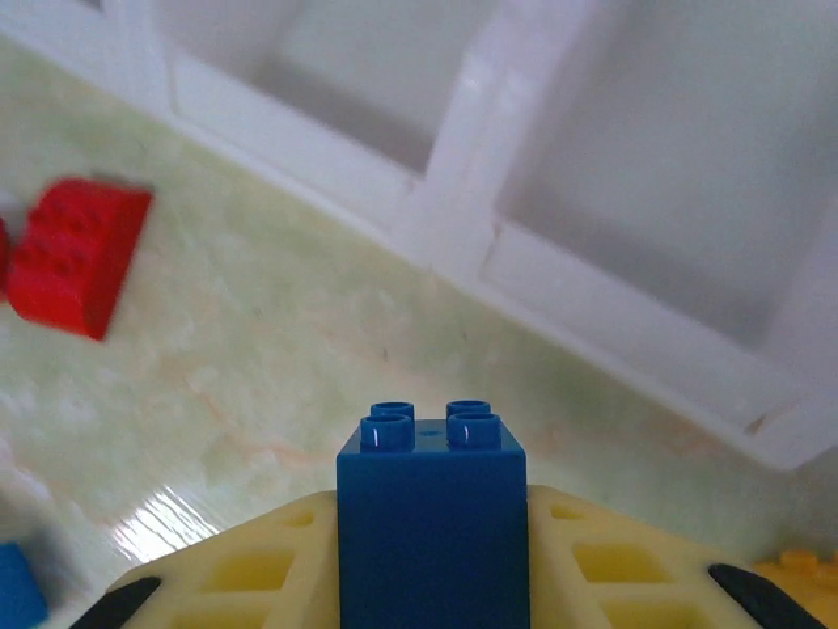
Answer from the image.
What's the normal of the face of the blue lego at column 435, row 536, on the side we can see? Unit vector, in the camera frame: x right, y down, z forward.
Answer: [0.01, -0.03, -1.00]
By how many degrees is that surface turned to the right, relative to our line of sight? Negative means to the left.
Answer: 3
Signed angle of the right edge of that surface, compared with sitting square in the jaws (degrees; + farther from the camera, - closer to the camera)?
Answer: 2
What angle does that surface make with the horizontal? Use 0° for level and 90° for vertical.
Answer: 9 degrees.
